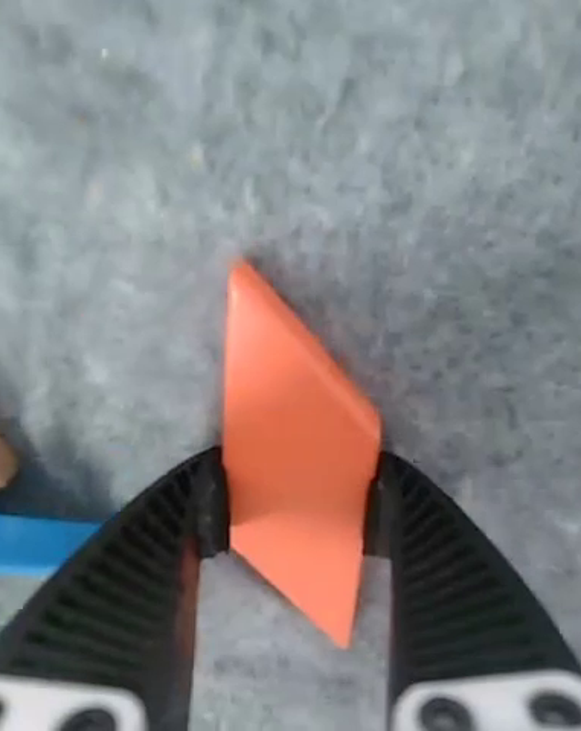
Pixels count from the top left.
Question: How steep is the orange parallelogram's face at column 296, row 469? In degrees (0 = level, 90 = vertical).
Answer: 4 degrees

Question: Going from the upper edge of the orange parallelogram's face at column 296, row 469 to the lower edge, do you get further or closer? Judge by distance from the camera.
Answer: further

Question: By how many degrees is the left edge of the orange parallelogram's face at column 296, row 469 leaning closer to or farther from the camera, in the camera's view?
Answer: 8 degrees farther

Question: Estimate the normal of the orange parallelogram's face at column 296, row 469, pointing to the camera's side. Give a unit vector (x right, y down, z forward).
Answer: [-0.12, 0.41, -0.90]

